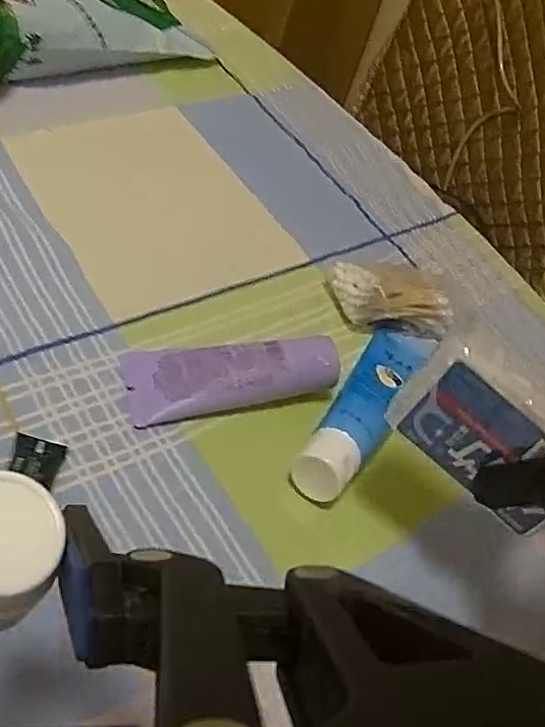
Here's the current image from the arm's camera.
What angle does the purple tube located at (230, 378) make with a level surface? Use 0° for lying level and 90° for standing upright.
15°

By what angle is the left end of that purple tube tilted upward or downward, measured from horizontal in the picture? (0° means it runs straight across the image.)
8° downward

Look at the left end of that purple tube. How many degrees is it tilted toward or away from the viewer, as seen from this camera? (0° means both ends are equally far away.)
10° toward the viewer

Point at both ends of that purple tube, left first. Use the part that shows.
(119, 392) and (341, 363)

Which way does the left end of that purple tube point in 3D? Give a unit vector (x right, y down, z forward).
[-0.97, 0.12, -0.22]

